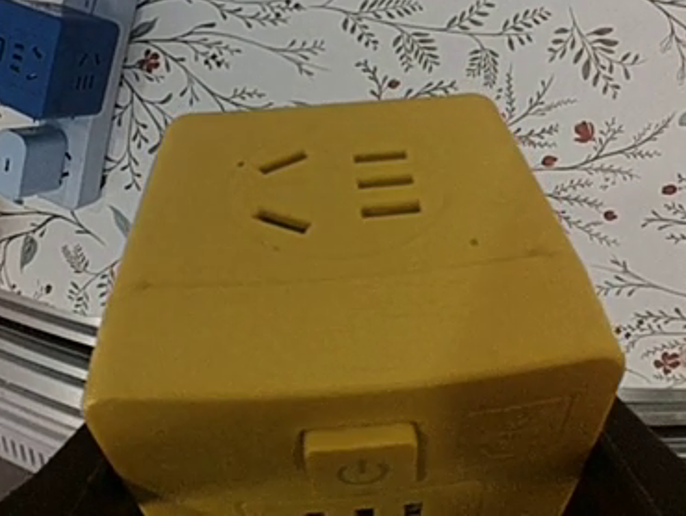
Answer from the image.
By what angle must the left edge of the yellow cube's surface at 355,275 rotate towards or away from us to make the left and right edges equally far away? Turn it 3° towards us.
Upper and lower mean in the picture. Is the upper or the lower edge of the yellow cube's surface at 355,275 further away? Upper.
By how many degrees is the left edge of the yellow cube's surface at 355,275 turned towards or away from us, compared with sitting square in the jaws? 1° away.
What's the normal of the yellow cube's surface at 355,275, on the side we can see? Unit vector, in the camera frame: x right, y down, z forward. (-0.05, -0.70, -0.71)
